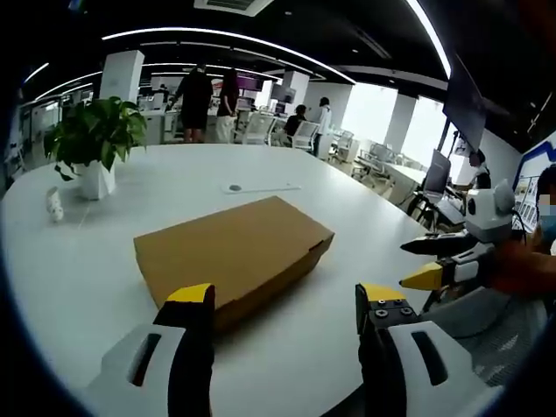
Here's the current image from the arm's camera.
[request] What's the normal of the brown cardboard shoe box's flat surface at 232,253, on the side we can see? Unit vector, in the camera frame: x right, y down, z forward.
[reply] x=0.20, y=-0.84, z=-0.51
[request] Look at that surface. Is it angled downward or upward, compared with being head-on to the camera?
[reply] Upward.
